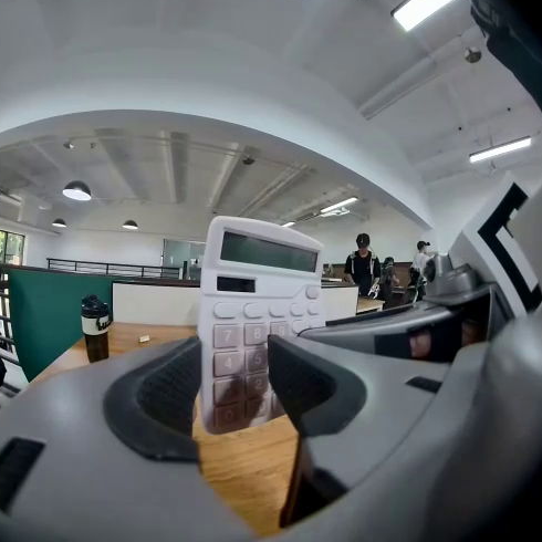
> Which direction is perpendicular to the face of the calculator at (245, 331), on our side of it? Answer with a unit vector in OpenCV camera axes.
(0.56, -0.21, -0.80)
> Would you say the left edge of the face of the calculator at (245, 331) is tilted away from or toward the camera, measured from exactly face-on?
Toward
